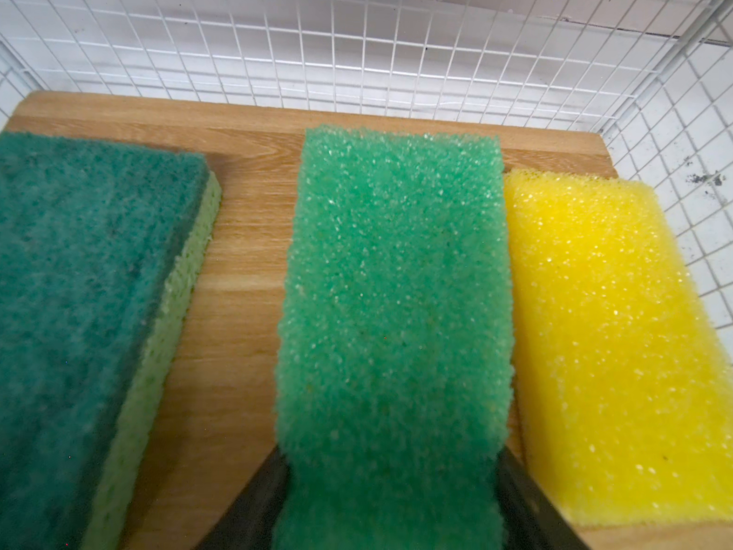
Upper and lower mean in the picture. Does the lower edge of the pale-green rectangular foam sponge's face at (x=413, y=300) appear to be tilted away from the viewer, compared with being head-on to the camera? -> nope
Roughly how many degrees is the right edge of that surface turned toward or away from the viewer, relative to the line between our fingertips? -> 4° away
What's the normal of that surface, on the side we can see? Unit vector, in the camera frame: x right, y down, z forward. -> [0.01, -0.31, -0.95]
